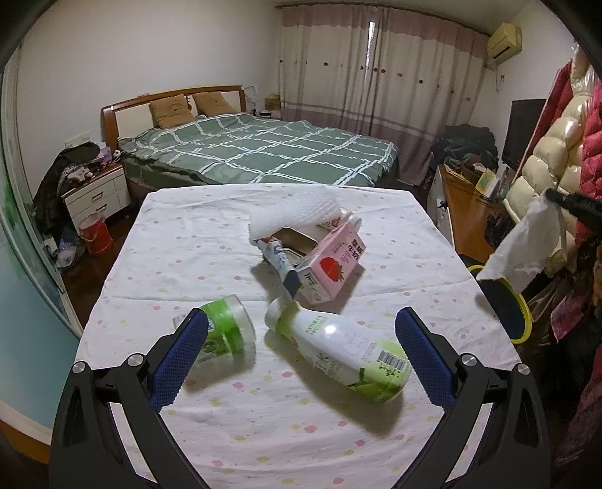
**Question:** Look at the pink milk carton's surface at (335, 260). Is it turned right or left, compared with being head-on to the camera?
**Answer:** Right

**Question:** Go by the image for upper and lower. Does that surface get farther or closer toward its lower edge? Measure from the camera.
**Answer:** Closer

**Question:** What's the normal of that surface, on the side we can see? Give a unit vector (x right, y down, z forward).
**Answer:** x=0.62, y=-0.40, z=-0.68

